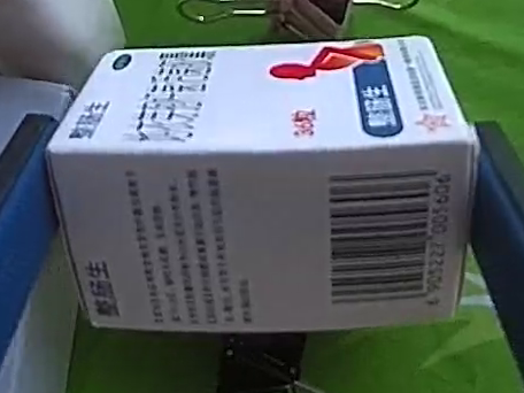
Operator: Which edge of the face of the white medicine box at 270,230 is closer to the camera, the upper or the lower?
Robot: upper
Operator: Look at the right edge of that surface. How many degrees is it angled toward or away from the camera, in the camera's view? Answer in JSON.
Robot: {"direction": "toward", "degrees": 4}
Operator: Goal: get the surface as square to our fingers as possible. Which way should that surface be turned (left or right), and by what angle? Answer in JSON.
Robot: {"turn": "right", "degrees": 3}
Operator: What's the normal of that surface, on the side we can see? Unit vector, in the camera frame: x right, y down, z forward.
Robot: [-0.06, 0.56, -0.82]
